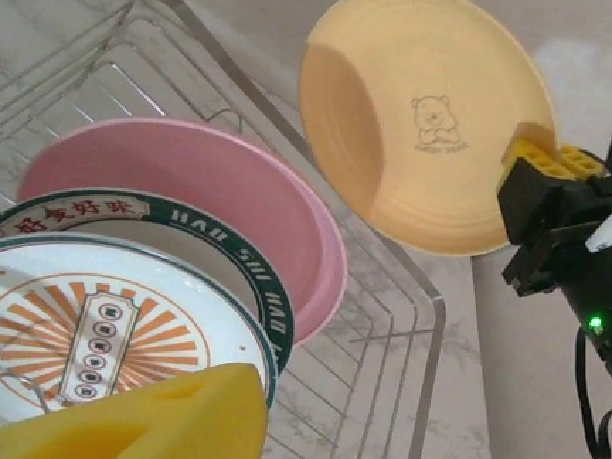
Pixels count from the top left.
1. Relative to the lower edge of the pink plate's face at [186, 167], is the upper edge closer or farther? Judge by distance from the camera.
Closer
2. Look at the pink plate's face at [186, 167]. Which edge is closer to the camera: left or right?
Right
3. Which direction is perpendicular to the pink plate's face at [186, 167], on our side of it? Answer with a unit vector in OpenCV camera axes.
x=-0.12, y=0.53, z=-0.84
